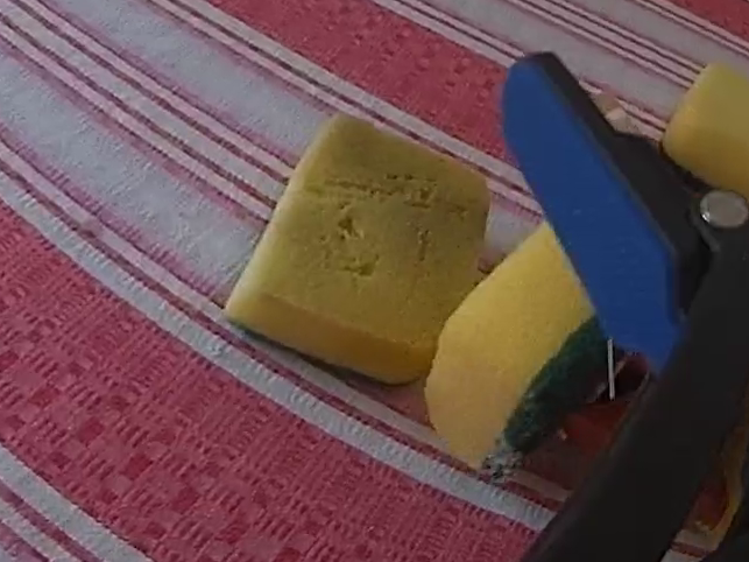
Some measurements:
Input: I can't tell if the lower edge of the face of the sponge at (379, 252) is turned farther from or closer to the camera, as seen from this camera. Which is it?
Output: closer
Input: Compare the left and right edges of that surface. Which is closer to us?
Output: left
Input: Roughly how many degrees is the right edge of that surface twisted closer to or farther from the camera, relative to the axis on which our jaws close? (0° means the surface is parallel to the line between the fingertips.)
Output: farther by 9 deg
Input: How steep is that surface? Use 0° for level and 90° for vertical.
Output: 1 deg
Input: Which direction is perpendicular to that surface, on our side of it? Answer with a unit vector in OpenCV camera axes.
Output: x=0.33, y=-0.47, z=-0.82
